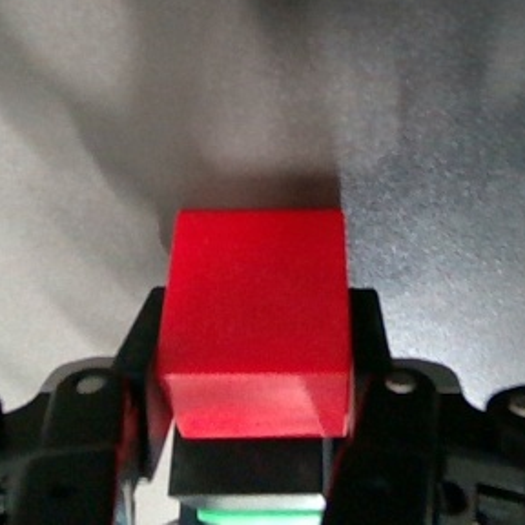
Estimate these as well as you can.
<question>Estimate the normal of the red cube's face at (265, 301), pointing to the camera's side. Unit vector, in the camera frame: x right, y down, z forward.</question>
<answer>(-0.04, -0.43, -0.90)</answer>
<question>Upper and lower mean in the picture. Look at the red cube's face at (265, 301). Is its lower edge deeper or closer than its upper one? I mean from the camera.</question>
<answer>closer</answer>
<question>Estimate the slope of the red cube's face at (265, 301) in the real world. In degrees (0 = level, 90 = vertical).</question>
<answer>86 degrees</answer>
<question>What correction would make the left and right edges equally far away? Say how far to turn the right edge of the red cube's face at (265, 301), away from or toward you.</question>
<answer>turn it 2 degrees away from me</answer>
